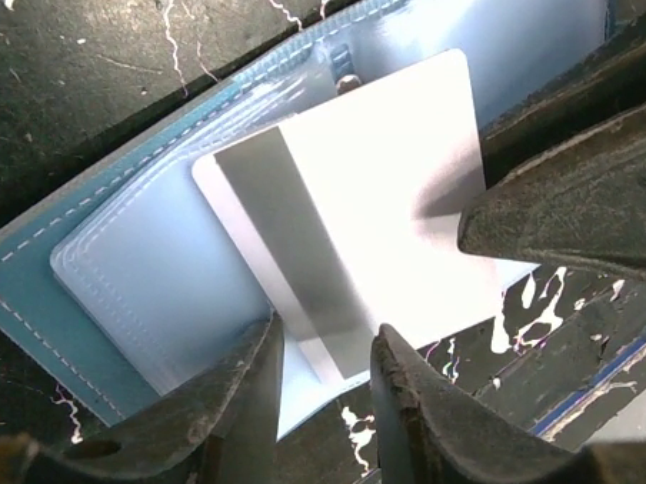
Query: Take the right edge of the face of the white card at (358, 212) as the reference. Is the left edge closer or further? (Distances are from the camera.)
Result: Closer.
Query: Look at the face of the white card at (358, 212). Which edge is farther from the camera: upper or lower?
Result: Lower.
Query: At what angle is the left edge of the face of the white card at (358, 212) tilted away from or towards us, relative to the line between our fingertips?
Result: Towards by 16°.
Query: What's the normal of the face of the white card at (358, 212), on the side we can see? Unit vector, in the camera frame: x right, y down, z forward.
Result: (0.26, 0.60, -0.75)
